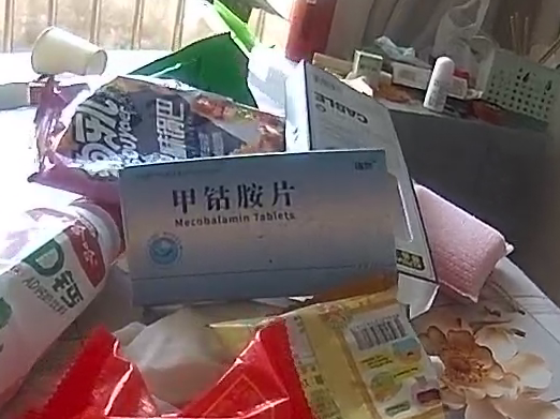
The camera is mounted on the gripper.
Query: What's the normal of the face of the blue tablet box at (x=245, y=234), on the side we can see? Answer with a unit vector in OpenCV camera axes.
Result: (0.05, -0.14, -0.99)
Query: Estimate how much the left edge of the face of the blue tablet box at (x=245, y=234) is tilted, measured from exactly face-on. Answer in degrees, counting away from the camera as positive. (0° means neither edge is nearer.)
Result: 0
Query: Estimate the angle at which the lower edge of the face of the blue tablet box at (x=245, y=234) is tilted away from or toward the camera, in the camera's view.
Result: toward the camera by 6 deg
